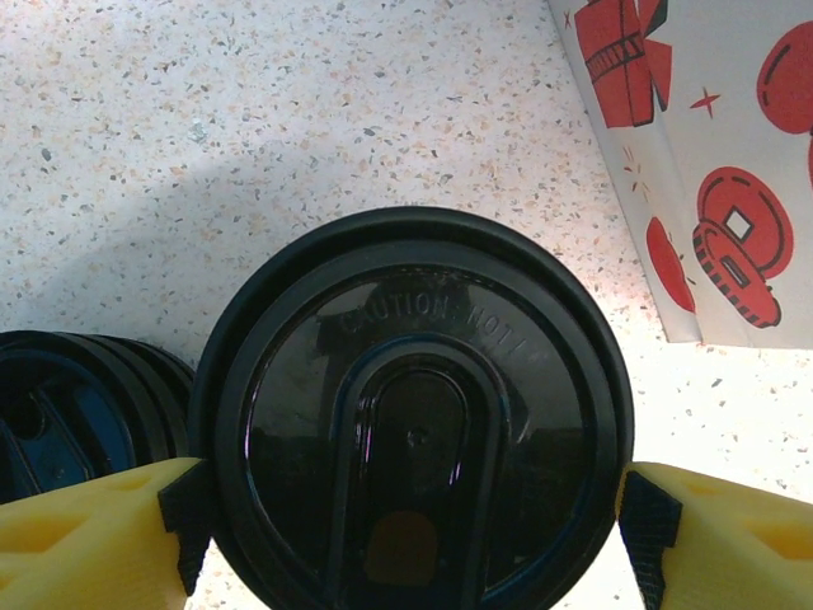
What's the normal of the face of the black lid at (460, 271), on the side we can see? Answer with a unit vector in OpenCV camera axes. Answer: [0.04, 0.00, -1.00]
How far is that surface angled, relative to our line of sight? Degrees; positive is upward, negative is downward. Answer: 4
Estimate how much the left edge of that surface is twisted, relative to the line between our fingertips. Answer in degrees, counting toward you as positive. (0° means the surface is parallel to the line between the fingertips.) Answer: 3
